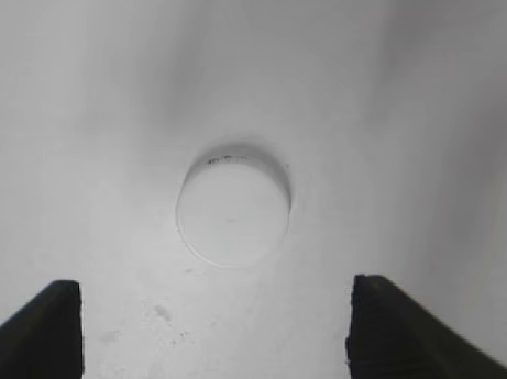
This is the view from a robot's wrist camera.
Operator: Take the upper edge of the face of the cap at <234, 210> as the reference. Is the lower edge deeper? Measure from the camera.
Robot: Yes
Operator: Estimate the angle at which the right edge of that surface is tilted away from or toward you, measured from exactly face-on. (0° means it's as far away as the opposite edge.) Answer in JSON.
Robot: {"direction": "toward", "degrees": 3}
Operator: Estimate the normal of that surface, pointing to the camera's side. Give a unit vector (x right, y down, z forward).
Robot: x=-0.02, y=0.29, z=-0.96
